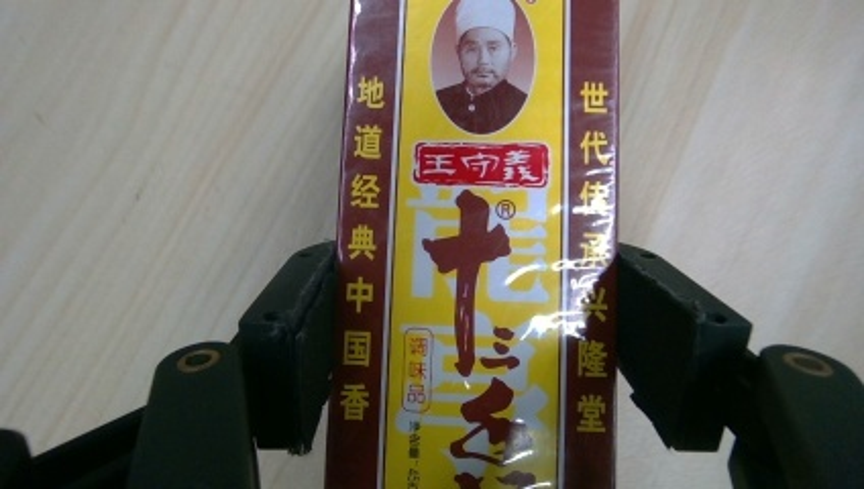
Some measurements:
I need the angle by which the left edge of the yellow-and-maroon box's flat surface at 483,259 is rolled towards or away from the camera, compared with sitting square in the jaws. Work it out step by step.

Normal (right, down, forward): x=-0.03, y=-0.07, z=-1.00
Line between the fingertips: x=1.00, y=0.00, z=0.00
Result: Away from the camera by 2 deg.

